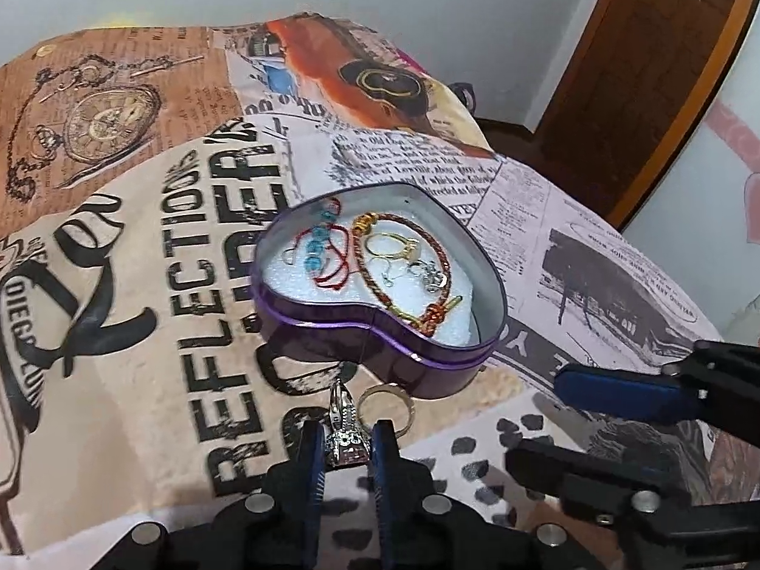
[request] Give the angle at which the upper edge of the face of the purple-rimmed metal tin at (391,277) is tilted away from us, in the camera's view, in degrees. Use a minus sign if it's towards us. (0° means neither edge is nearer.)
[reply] 46
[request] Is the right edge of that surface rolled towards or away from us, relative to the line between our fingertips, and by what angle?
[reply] Away by 12 degrees
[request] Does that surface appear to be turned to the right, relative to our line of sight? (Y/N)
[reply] Y
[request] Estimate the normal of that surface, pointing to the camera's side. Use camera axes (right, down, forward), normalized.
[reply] (0.28, -0.67, -0.69)
